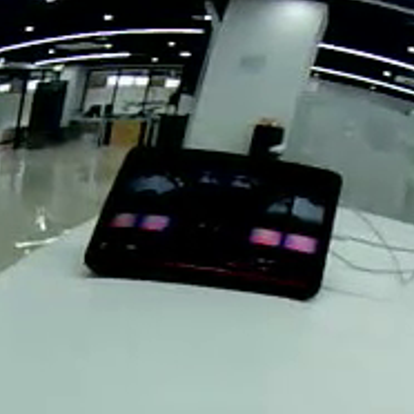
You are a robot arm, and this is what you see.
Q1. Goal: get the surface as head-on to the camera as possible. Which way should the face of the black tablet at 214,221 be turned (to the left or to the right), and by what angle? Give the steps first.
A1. Normal (right, down, forward): x=-0.06, y=-0.52, z=-0.85
Result: Turn it 3 degrees to the right.

